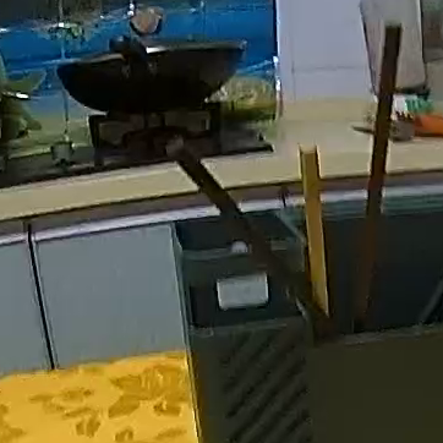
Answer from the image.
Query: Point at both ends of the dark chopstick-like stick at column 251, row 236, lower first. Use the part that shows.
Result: column 331, row 330 and column 171, row 143
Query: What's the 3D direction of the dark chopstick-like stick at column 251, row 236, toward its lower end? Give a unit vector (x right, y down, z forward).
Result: x=0.56, y=0.64, z=0.53
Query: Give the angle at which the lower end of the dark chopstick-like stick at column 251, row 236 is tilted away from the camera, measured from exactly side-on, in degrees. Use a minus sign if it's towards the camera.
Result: 35
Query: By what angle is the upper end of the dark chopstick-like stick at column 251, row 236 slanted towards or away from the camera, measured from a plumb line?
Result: Towards by 27°
